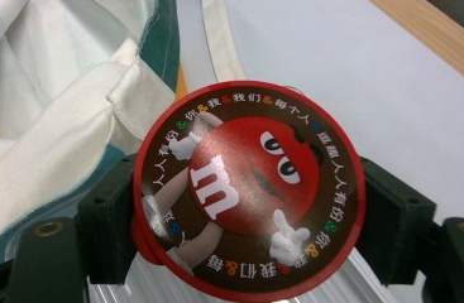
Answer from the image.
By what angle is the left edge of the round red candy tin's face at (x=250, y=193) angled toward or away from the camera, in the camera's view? 8° toward the camera.
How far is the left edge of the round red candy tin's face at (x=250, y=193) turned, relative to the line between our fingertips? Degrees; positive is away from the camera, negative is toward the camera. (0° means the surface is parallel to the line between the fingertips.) -1
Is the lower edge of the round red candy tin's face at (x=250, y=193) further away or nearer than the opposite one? Nearer.
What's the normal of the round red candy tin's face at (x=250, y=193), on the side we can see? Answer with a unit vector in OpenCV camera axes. [0.07, -0.34, -0.94]
